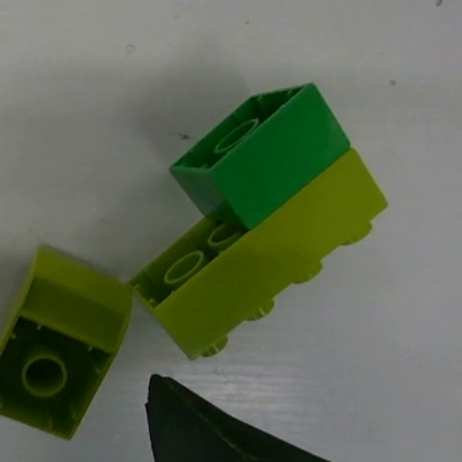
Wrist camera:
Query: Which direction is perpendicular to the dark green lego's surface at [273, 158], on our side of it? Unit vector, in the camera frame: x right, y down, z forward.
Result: [0.38, 0.14, -0.91]
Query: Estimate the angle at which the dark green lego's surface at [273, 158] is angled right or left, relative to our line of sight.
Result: Right by 26 degrees
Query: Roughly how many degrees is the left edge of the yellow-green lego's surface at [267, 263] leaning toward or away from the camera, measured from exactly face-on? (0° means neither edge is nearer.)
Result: Toward by 26 degrees
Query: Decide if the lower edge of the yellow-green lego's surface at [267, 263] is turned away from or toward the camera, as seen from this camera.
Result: Away
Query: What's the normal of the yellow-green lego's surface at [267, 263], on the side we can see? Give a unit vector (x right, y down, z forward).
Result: [0.38, 0.15, -0.91]
